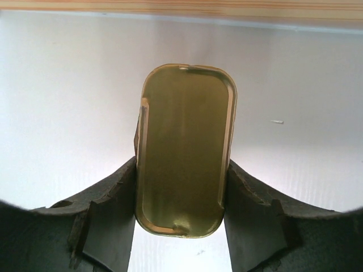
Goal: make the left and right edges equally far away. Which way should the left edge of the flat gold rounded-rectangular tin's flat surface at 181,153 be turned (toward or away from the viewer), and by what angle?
turn it 2 degrees toward the viewer
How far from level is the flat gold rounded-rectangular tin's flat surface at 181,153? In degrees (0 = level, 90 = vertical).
9 degrees
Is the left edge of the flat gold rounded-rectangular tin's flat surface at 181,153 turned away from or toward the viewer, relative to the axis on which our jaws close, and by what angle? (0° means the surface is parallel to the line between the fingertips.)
2 degrees away
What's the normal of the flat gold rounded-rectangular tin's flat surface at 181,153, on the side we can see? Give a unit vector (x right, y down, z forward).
[-0.04, 0.02, -1.00]
